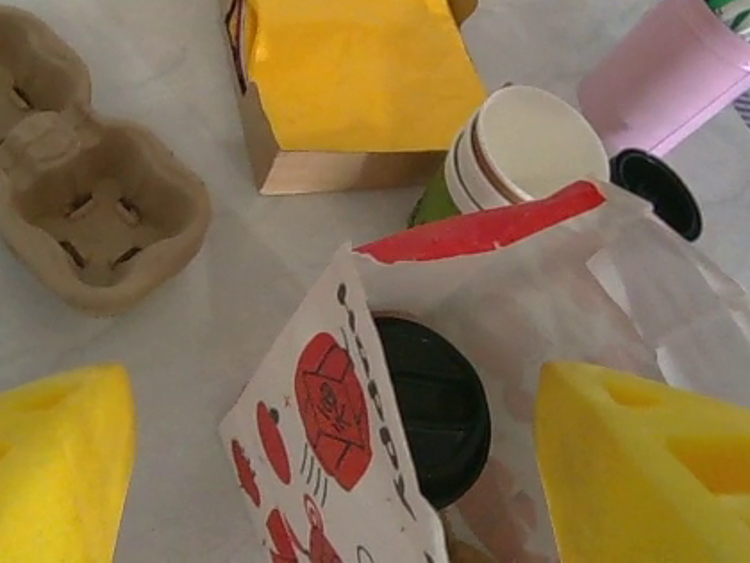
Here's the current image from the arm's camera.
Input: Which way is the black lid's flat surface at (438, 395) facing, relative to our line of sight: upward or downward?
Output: Up.
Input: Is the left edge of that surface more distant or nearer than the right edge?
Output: Nearer.
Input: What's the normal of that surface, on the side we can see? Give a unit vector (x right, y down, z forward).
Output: x=0.35, y=-0.48, z=-0.80
